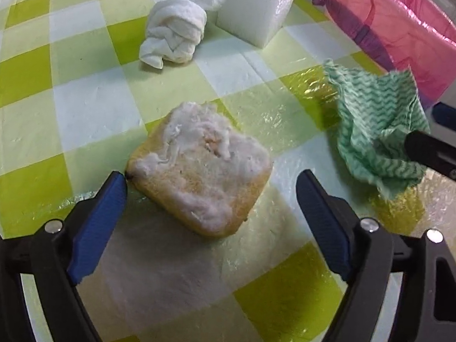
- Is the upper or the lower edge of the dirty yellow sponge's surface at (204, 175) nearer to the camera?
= the lower edge
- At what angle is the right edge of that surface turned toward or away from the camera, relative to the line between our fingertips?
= away from the camera by 11 deg
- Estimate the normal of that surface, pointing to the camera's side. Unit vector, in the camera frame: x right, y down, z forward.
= [0.25, -0.25, -0.93]
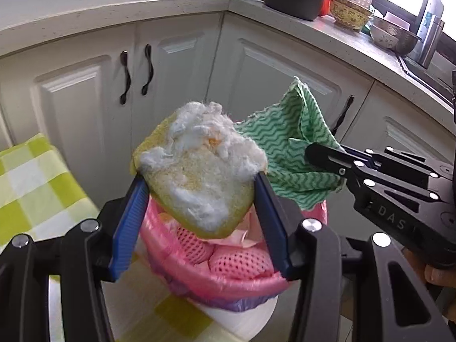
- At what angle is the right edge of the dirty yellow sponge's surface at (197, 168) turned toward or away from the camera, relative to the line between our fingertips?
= toward the camera by 4 deg
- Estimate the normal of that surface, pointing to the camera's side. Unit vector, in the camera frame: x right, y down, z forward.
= [0.05, -0.32, -0.95]
